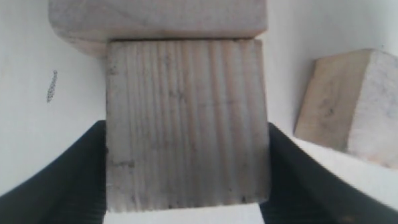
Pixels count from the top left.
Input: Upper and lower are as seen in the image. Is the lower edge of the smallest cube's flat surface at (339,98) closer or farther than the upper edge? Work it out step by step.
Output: Normal (right, down, forward): [-0.94, -0.30, -0.17]
Result: Closer.
